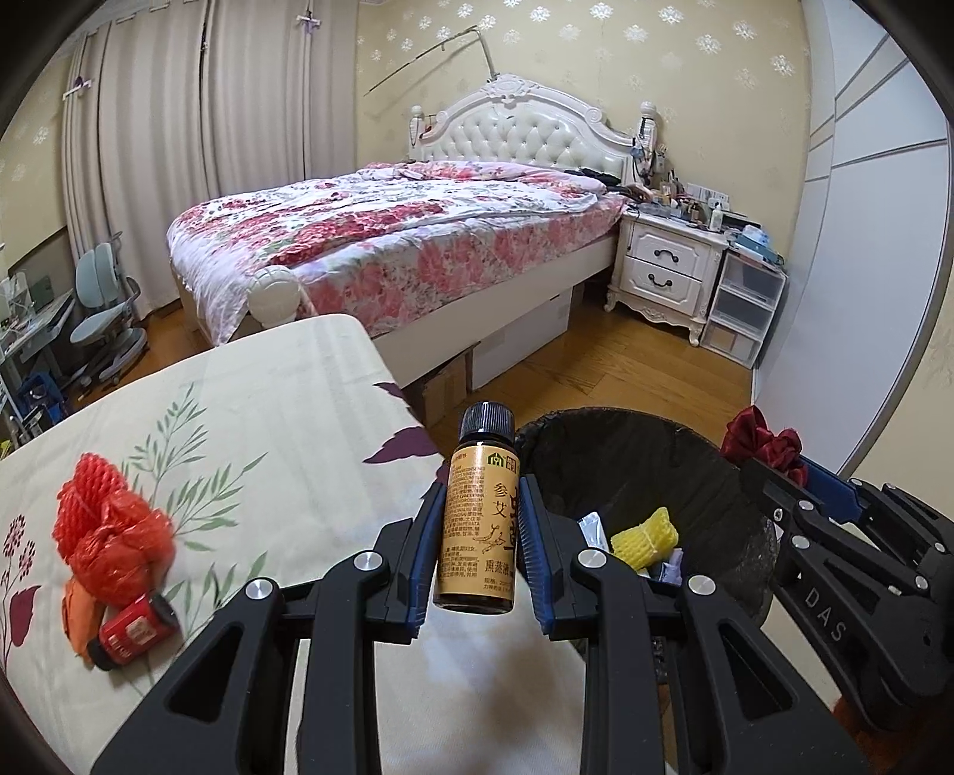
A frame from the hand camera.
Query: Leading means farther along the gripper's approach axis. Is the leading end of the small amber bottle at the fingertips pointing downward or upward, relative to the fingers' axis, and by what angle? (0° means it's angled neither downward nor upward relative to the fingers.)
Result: Up by 39°.
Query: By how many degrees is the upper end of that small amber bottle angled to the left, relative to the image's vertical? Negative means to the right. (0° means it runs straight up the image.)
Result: -5
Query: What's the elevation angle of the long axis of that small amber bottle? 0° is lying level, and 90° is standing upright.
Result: 14°.
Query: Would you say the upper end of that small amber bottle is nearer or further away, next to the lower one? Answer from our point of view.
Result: Further away.
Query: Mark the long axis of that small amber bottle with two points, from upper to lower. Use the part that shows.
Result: (490, 401) and (472, 612)
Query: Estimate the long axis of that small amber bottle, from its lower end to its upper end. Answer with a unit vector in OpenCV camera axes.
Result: (0.08, -0.78, 0.62)
